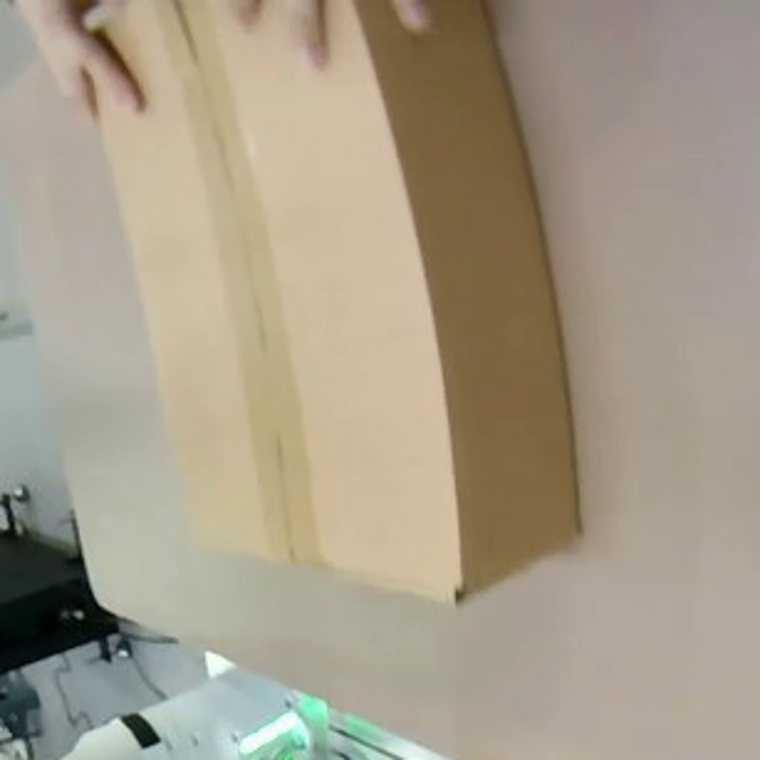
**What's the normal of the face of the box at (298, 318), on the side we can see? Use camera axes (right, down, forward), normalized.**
(-0.69, 0.19, -0.70)

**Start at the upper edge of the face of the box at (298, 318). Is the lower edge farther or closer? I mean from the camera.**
farther

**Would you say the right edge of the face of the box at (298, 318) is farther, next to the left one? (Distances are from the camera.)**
no

